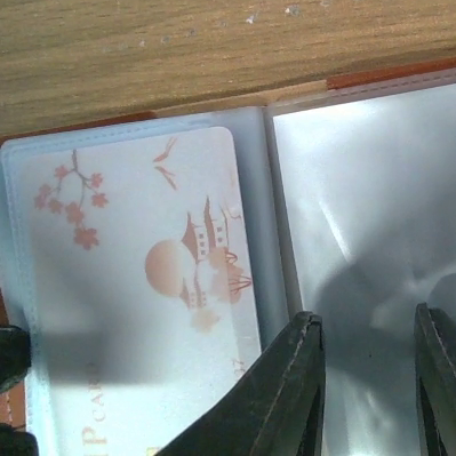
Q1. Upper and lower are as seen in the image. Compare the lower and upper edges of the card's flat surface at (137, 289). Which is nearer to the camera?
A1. The upper edge

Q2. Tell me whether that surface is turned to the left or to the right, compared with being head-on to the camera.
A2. To the left

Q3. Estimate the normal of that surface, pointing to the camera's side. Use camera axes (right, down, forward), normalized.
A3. (-0.50, 0.14, -0.86)

